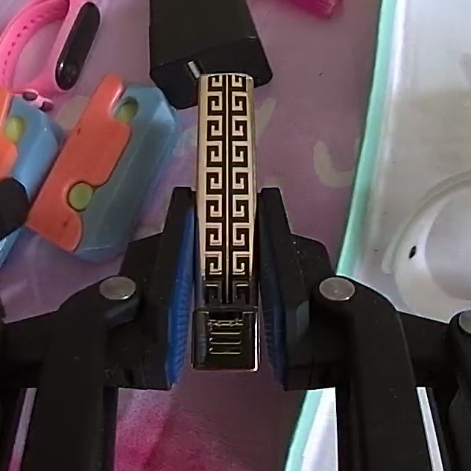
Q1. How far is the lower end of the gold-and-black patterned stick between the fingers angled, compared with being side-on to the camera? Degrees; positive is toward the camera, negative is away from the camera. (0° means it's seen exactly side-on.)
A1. 6

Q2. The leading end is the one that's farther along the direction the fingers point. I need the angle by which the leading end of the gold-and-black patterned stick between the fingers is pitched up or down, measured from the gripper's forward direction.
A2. 52° up

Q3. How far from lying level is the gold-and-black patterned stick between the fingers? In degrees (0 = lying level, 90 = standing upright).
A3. 10°

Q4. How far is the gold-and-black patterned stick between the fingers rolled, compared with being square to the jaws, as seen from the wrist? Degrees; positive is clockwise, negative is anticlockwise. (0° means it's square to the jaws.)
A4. 0

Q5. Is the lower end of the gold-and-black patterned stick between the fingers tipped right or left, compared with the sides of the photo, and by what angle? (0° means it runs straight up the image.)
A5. 0°

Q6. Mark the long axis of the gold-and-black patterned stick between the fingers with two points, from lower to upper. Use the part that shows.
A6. (x=226, y=369) and (x=224, y=73)

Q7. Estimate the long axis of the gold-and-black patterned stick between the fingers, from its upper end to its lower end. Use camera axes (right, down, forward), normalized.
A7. (0.01, 1.00, -0.07)

